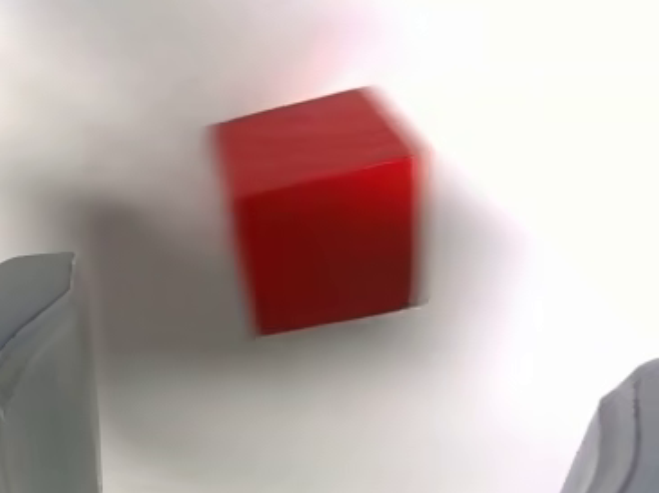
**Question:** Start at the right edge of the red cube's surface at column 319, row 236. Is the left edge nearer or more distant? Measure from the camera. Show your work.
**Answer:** Normal (right, down, forward): x=0.22, y=0.46, z=-0.86
Result: Nearer

